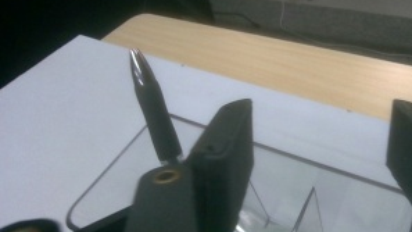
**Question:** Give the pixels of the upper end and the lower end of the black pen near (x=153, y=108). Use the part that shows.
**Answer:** (x=133, y=49) and (x=173, y=164)

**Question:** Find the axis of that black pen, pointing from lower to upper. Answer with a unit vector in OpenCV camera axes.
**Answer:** x=-0.27, y=-0.93, z=-0.25

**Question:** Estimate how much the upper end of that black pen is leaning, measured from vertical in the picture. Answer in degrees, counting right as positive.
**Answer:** -19

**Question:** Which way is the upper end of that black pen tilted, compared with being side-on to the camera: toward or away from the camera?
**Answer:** Toward

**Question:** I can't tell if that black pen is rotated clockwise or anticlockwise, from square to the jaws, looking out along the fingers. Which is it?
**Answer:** Anticlockwise

